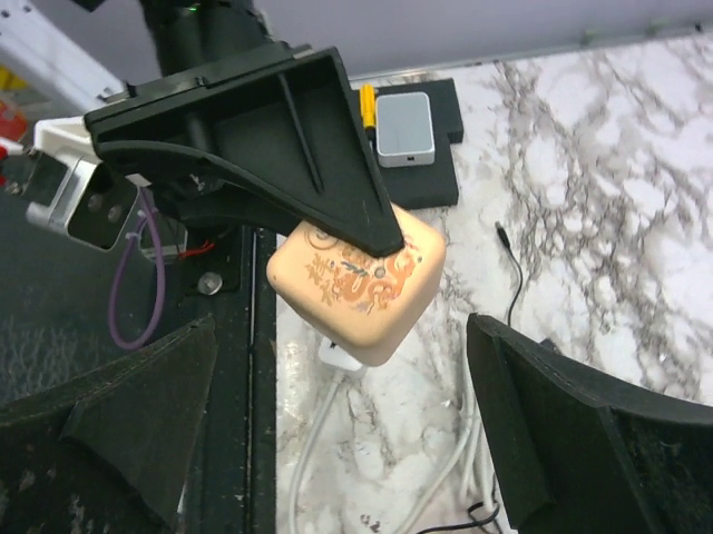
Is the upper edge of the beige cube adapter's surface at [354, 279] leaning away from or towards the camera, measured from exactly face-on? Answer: away from the camera
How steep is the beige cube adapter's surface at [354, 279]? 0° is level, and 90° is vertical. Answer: 8 degrees
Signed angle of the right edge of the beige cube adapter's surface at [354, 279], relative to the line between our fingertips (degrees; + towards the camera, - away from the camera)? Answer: 3
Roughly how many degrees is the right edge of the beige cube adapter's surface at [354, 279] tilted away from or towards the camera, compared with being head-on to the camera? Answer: 5 degrees towards the camera
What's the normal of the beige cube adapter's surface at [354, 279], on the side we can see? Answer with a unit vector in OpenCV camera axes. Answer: (-0.07, -0.33, -0.94)
